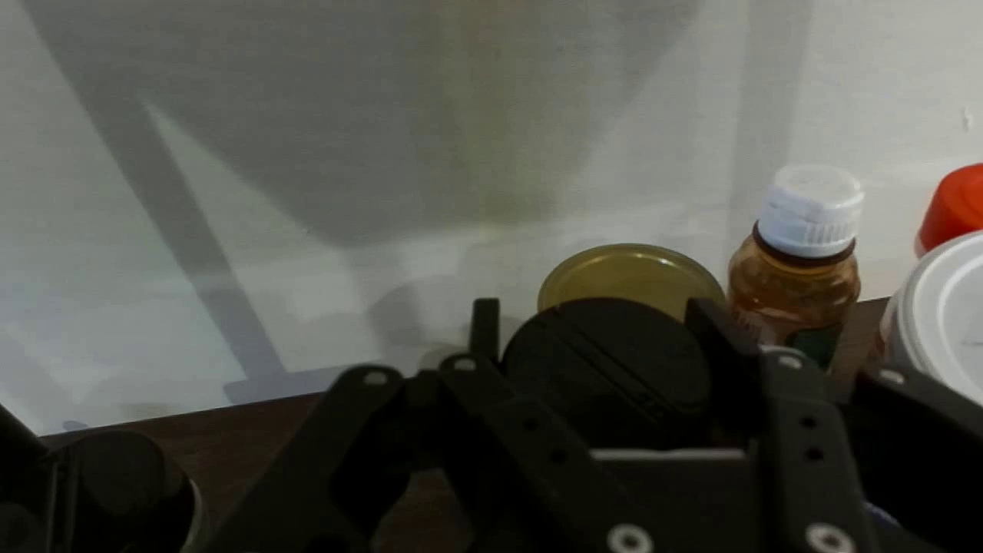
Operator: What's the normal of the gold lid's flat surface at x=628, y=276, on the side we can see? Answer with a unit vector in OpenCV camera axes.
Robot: x=-0.16, y=-0.72, z=-0.68
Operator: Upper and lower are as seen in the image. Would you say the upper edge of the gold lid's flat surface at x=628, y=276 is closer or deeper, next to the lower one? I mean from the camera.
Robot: deeper
